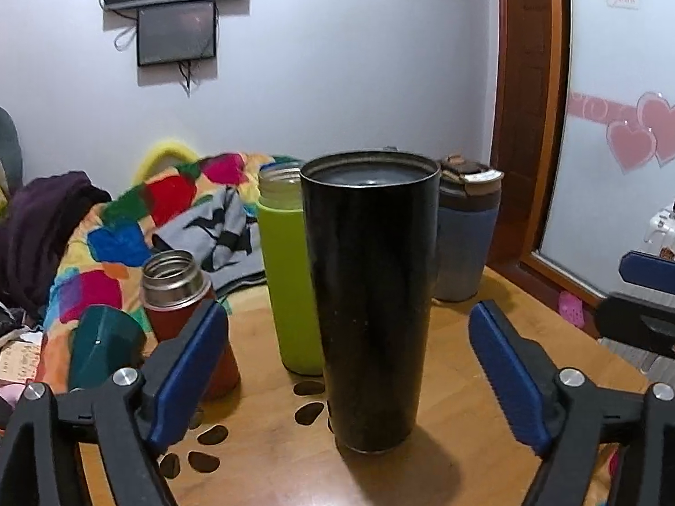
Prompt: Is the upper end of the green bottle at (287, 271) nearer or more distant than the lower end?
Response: nearer

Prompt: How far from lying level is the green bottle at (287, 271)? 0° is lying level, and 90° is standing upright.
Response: 89°

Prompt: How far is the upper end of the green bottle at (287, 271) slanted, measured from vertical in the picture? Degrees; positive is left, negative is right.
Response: 8

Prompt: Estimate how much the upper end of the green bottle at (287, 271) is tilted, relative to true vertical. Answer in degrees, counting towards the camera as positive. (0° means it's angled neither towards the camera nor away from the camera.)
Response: 0

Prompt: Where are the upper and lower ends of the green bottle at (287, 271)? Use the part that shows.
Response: (275, 163) and (304, 377)

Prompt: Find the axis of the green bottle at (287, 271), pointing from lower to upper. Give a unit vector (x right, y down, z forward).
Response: x=-0.05, y=-0.89, z=-0.46

